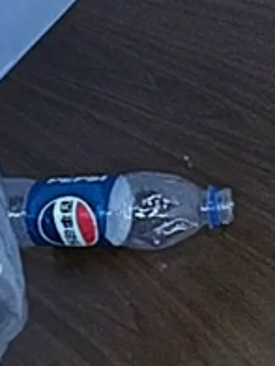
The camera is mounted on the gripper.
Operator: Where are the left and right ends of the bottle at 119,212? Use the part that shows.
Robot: 6,215 and 233,206
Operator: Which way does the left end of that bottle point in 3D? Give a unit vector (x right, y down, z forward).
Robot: x=-0.98, y=0.04, z=0.17
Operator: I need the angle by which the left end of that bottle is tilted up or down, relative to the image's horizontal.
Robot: down by 2°
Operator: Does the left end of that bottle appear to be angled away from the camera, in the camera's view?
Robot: yes
